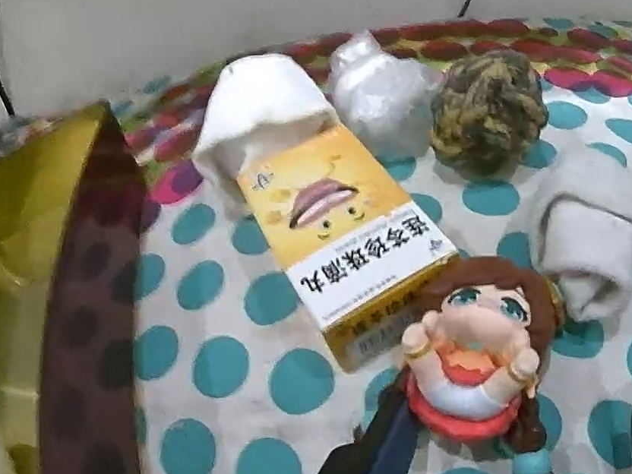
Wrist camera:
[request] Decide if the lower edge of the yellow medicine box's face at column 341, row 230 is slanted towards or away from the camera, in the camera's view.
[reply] Towards.
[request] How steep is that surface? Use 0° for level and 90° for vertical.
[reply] 0°.
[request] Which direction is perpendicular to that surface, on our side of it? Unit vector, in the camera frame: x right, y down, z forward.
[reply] [-0.23, -0.64, -0.74]
